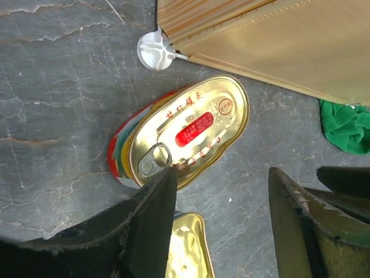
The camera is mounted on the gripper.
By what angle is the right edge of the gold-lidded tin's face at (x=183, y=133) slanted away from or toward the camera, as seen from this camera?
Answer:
away from the camera by 38 degrees
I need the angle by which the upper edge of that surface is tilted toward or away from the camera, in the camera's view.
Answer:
away from the camera by 2 degrees
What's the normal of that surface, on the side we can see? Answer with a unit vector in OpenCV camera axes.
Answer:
x=0.62, y=-0.01, z=-0.79
